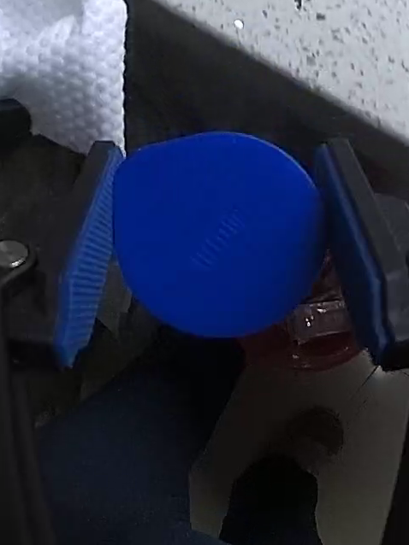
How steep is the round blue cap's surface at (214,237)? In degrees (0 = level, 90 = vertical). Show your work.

Normal (right, down, forward): (-0.13, 0.12, -0.98)
Up: (-0.24, -0.05, -0.97)
Result: 12°

